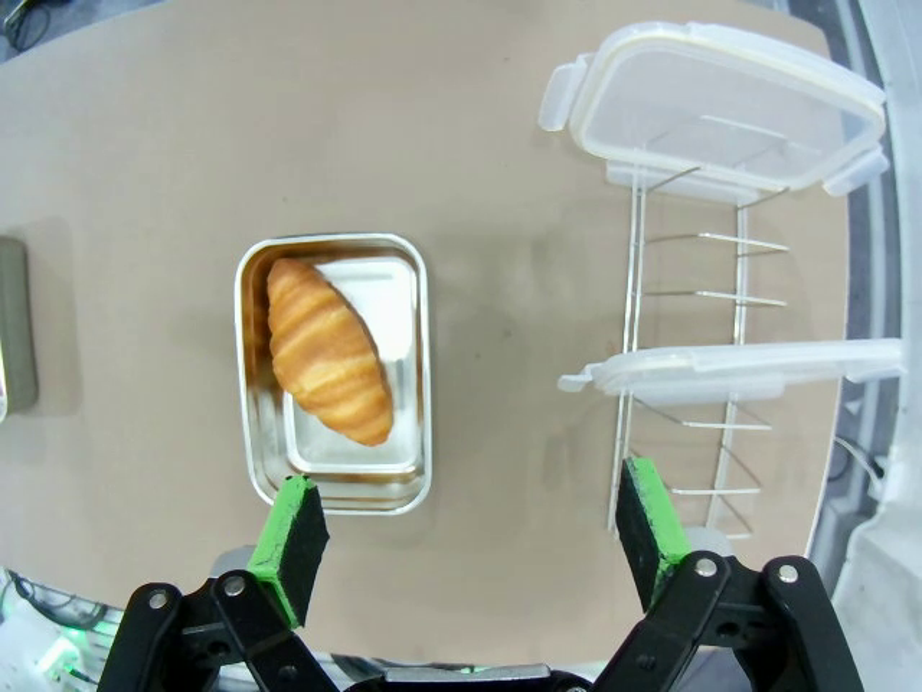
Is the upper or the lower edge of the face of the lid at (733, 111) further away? lower
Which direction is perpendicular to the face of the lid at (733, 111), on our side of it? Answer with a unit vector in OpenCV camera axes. [-0.07, 1.00, -0.06]
